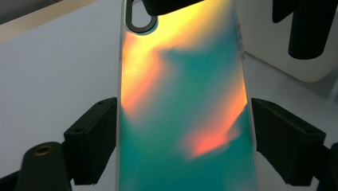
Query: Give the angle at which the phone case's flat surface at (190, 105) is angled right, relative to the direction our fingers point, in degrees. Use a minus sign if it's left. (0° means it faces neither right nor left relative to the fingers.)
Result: 0
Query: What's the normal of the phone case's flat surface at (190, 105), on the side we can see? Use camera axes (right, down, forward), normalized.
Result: x=0.00, y=-0.13, z=-0.99
